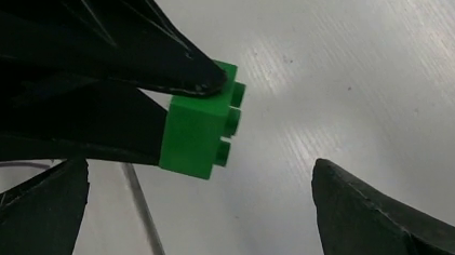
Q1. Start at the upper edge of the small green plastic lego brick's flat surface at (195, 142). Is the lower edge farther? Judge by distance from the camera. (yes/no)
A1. Yes.

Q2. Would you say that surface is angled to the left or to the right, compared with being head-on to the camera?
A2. Left.

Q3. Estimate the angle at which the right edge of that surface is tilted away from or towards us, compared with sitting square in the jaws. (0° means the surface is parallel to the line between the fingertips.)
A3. 9 degrees towards.

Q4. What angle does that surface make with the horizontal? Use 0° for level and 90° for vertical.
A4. 47 degrees.

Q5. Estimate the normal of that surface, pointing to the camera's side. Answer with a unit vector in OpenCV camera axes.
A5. x=-0.14, y=0.61, z=-0.78

